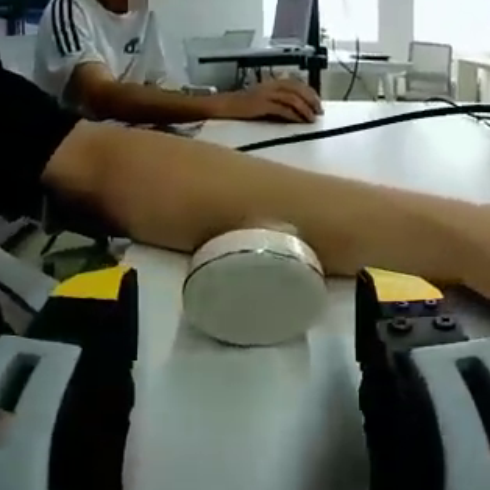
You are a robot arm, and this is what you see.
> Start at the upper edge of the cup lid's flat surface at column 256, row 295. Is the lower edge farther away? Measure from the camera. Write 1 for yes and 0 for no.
1
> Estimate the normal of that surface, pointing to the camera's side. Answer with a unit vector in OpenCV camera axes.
x=-0.01, y=0.61, z=-0.79
